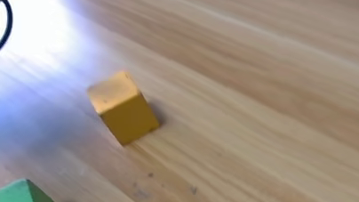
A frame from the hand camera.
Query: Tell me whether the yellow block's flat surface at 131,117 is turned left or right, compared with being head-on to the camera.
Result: Right
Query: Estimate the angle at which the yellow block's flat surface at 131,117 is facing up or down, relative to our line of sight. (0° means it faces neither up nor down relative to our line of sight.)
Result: 29° down
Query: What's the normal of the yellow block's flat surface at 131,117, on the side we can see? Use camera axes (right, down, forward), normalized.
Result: [0.41, 0.44, -0.80]
